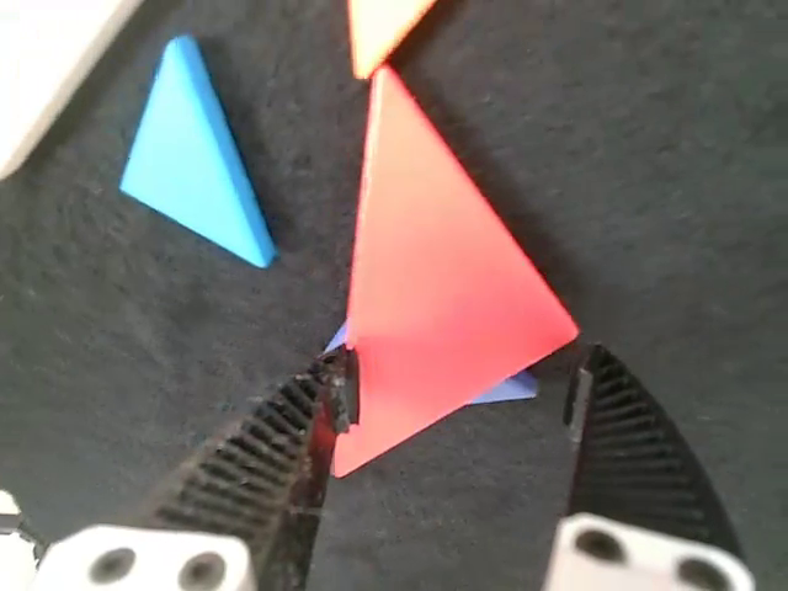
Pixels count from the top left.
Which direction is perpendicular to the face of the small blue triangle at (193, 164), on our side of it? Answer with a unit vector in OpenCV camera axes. x=-0.18, y=0.53, z=-0.83
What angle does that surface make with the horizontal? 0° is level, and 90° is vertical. 2°
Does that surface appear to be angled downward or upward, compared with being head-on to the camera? Down
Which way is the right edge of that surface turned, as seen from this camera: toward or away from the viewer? Toward
